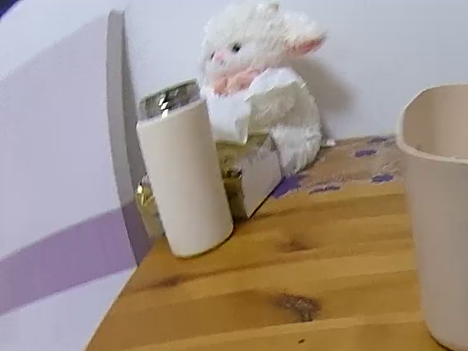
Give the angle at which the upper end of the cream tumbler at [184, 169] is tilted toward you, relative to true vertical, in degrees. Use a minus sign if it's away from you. 2
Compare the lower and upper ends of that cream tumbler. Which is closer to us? The upper end
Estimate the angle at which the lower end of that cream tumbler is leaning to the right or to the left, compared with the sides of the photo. To the right by 12 degrees
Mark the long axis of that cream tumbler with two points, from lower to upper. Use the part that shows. [204, 251] and [171, 86]
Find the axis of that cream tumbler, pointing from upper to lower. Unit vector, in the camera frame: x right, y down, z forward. (0.22, 0.93, 0.30)
